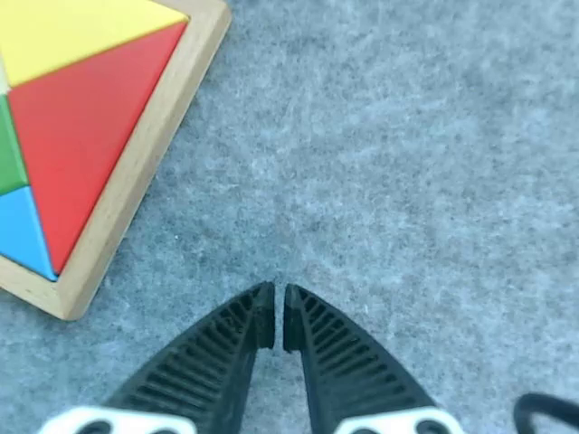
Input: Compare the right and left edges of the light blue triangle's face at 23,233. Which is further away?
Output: left
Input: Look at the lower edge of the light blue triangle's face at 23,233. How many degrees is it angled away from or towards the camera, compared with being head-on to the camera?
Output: towards by 6°
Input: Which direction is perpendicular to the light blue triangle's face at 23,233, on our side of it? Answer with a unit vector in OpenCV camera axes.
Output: x=-0.10, y=-0.12, z=-0.99
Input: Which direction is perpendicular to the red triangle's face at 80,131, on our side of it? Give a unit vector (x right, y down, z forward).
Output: x=-0.07, y=-0.13, z=-0.99
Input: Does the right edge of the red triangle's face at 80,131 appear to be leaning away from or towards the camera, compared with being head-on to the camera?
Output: towards
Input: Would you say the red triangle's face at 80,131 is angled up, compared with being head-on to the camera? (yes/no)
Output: yes
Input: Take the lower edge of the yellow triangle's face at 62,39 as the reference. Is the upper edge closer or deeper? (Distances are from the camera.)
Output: deeper
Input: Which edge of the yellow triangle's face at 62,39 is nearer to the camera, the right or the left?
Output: right
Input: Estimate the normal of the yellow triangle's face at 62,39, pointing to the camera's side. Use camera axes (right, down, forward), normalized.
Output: x=-0.09, y=-0.14, z=-0.99
